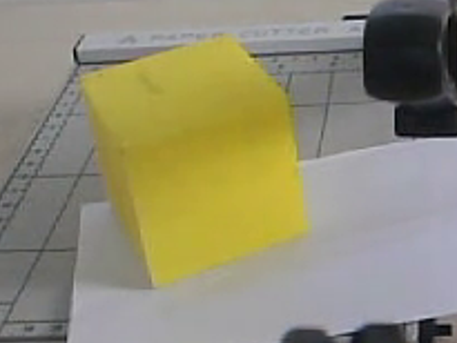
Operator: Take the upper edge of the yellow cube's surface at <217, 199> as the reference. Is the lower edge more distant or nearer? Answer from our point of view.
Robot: More distant
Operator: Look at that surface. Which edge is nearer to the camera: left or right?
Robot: Left
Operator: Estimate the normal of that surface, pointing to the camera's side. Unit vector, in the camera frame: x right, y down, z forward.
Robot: x=0.32, y=0.50, z=-0.81
